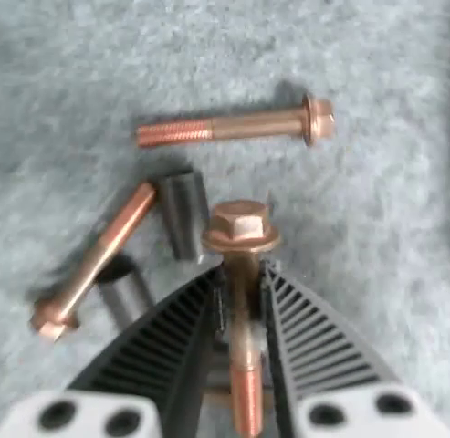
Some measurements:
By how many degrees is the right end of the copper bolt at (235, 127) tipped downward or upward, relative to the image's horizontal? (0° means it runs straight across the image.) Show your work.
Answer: Ends: right (333, 118); left (136, 135)
Result: Up by 5 degrees
